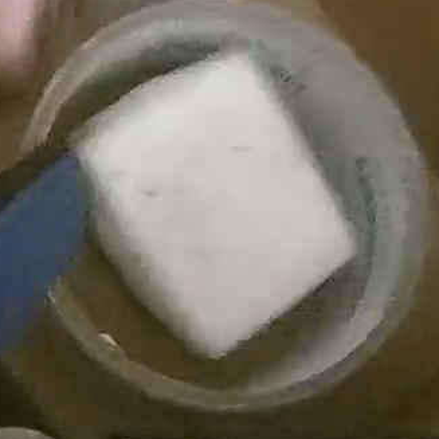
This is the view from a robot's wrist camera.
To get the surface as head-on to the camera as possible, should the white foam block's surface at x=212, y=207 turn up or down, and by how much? Turn it 1 degree up.
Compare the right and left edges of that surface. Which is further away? Right.
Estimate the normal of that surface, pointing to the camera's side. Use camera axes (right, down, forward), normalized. x=0.23, y=0.03, z=-0.97
